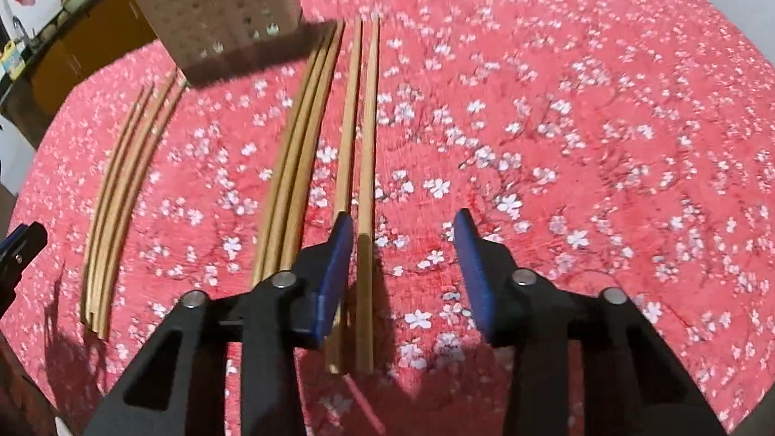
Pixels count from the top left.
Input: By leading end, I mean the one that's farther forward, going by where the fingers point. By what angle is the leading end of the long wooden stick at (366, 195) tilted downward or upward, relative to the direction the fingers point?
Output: upward by 37 deg
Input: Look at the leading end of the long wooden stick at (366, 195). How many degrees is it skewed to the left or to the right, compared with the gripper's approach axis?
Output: to the left by 3 deg
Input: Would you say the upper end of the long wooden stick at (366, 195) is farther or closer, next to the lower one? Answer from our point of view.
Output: farther
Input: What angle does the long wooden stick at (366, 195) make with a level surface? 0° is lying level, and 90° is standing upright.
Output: 0 deg
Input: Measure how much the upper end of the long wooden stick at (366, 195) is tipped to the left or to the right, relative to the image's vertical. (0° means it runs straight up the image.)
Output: to the right by 2 deg
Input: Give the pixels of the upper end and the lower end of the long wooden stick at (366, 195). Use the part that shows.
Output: (376, 16) and (365, 373)
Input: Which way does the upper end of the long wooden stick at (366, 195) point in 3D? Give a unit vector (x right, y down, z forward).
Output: (-0.01, -0.91, 0.41)
